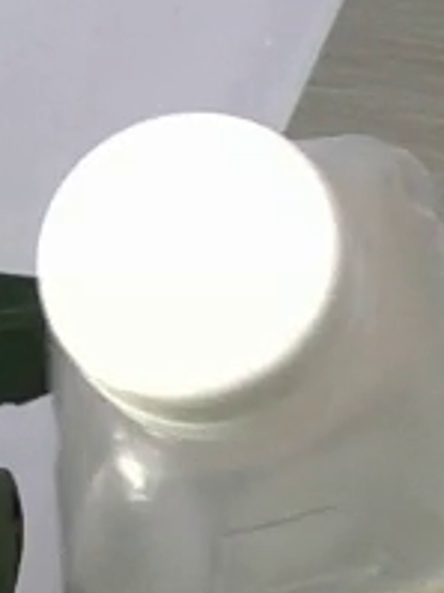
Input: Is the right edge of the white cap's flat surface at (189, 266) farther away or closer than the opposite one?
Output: Closer
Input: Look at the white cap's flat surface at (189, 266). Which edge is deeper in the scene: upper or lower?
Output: Upper
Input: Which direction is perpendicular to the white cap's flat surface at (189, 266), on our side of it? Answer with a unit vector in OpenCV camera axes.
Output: x=-0.26, y=-0.26, z=-0.93
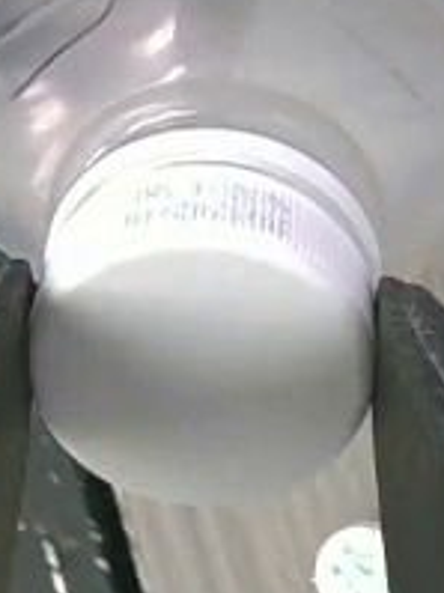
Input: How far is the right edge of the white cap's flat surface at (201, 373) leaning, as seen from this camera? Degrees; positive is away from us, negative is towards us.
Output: -4
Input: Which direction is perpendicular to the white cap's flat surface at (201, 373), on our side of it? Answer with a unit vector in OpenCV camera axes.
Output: x=-0.04, y=0.56, z=-0.83
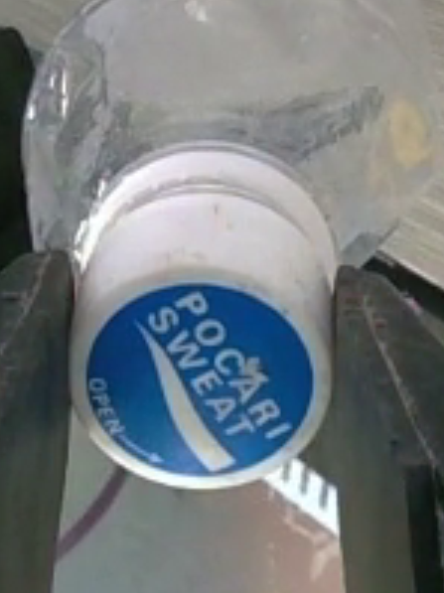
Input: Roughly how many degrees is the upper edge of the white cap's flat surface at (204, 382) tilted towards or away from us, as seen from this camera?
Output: 30 degrees towards
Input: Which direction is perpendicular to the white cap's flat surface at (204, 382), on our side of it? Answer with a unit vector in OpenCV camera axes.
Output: x=-0.06, y=0.44, z=-0.90
